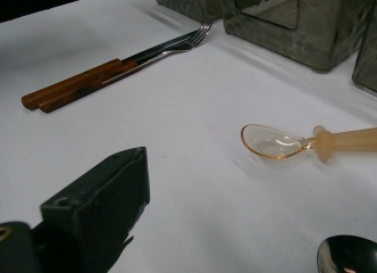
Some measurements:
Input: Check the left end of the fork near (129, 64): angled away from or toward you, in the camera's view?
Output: toward
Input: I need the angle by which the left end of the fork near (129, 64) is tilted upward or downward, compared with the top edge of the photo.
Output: 22 degrees down
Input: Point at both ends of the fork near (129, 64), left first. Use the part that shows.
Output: (25, 107) and (215, 29)
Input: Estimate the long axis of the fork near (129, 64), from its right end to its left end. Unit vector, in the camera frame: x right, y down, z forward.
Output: x=-0.83, y=0.50, z=-0.23
